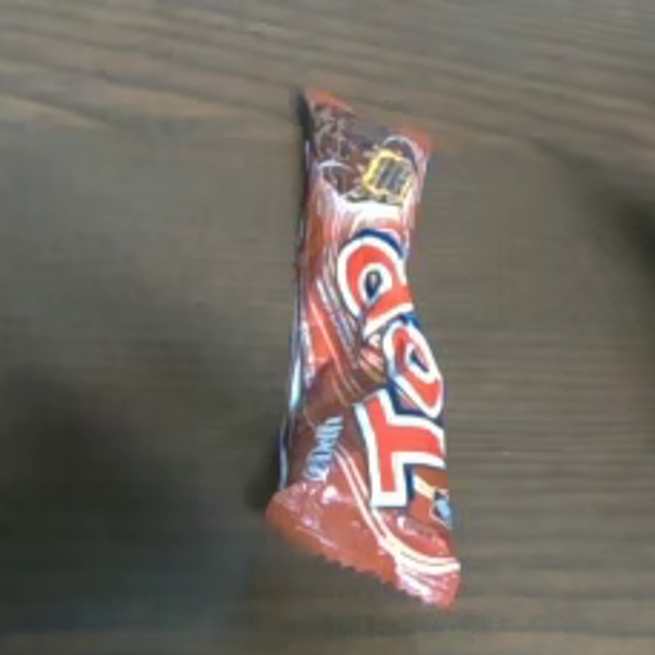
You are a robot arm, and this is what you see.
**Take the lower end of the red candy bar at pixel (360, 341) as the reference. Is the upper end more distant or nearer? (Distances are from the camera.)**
more distant

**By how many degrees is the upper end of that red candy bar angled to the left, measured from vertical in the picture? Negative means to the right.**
2

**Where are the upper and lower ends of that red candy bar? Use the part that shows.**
(354, 89) and (368, 612)

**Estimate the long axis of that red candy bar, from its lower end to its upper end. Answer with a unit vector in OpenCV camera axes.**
[0.00, -0.80, 0.60]

